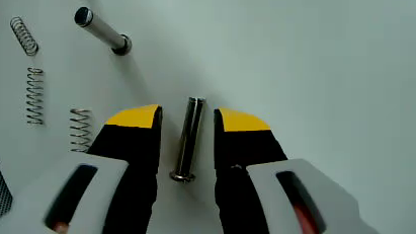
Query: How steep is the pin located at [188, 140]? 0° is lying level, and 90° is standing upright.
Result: 3 degrees
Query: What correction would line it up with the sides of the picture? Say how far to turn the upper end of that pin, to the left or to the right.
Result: turn it left by 10 degrees
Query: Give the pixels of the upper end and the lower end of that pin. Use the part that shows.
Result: [195, 97] and [181, 182]
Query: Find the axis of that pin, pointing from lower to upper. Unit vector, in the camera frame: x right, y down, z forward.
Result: x=0.13, y=-0.99, z=0.00
